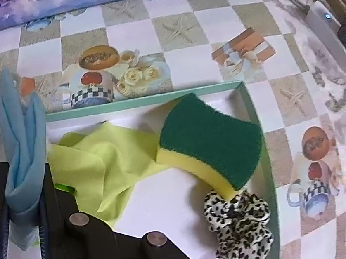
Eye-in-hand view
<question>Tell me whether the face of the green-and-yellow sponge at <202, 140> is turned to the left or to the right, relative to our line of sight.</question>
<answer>right</answer>
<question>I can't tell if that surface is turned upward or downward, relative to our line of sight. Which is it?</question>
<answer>up</answer>
